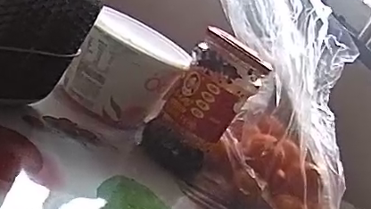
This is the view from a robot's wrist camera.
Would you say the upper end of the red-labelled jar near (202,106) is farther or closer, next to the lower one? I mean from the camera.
closer

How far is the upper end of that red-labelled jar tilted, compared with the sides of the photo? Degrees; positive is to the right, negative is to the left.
31

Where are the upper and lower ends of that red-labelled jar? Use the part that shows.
(240,44) and (164,169)

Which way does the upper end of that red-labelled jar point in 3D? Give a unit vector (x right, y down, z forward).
[0.49, -0.83, -0.25]

